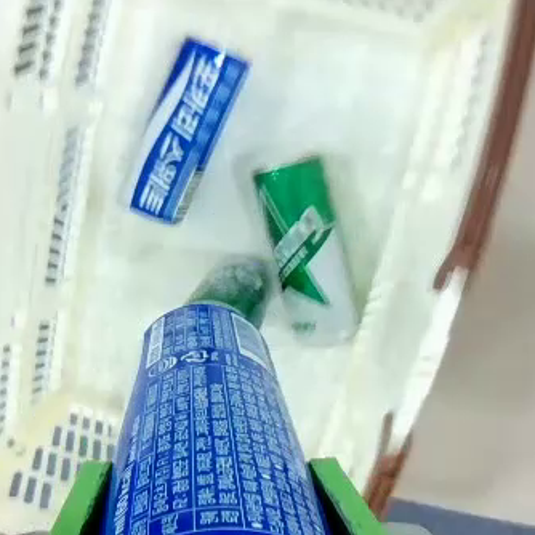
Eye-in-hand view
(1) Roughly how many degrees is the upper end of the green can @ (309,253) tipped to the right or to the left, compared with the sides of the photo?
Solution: To the left by 14°
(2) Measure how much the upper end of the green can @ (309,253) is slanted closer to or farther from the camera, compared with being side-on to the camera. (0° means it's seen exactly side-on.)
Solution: Closer to the camera by 10°
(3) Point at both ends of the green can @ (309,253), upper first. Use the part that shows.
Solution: (286,164) and (331,343)
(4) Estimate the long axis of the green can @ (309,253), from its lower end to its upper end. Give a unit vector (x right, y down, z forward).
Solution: [-0.25, -0.95, -0.17]
